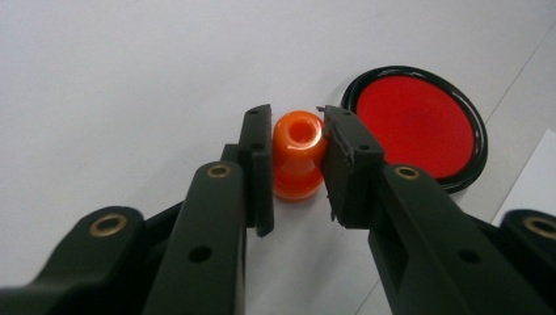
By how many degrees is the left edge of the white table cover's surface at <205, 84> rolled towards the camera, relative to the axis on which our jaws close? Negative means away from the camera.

6

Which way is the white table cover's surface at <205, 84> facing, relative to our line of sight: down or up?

up

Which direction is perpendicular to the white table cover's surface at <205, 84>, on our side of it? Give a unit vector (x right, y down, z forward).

(0.10, -0.45, -0.89)

